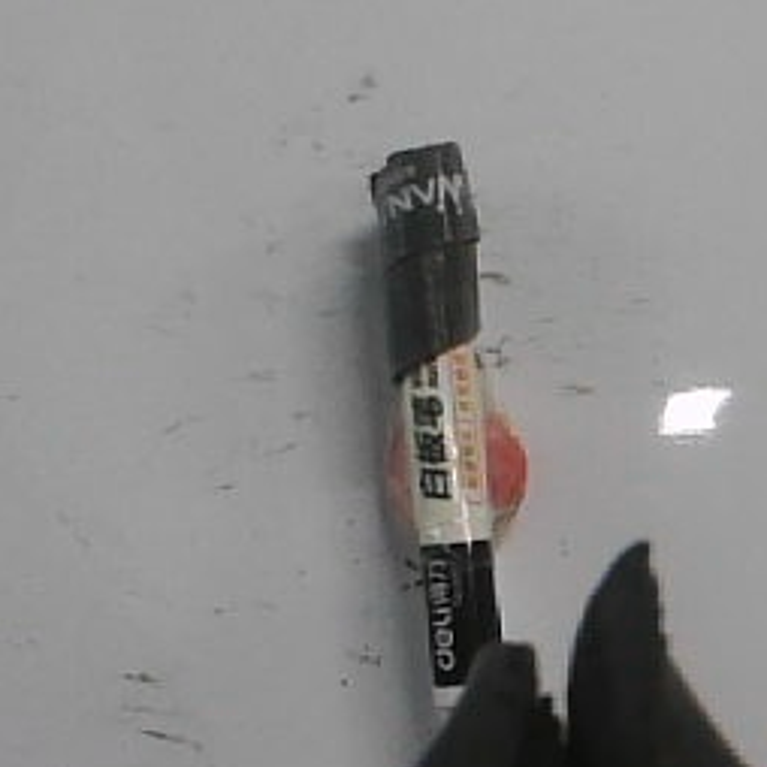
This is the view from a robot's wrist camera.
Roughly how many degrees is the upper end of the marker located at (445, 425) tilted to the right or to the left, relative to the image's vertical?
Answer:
To the left by 4°
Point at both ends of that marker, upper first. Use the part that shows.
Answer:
(424, 144) and (464, 706)
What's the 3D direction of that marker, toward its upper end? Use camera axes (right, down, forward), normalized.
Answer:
(-0.07, -1.00, 0.02)
